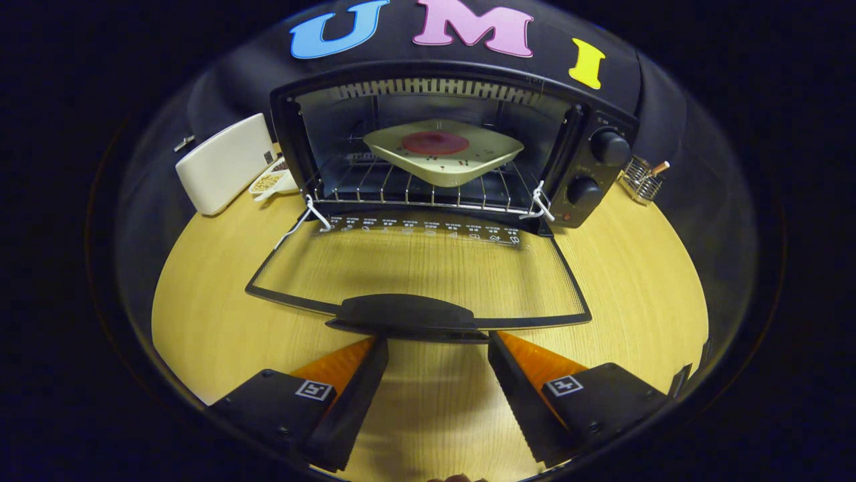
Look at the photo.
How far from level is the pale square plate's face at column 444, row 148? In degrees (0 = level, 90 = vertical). 3°
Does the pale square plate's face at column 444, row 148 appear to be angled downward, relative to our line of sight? No
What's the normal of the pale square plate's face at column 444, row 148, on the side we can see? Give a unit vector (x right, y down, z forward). [0.02, -0.56, -0.83]
